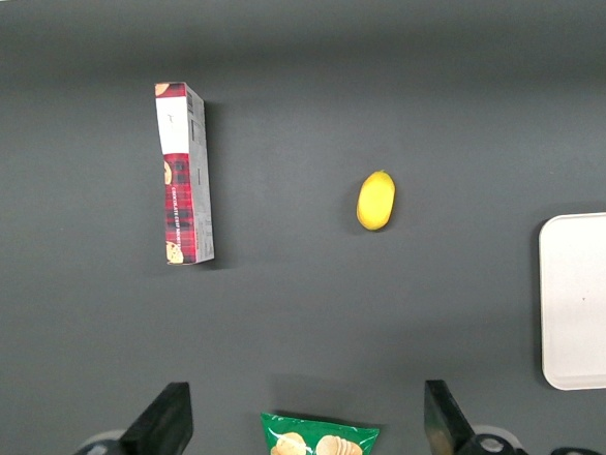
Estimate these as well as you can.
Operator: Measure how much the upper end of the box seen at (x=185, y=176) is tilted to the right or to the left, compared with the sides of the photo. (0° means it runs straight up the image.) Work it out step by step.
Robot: Ends: upper (x=177, y=82); lower (x=193, y=263)
Result: 5° left
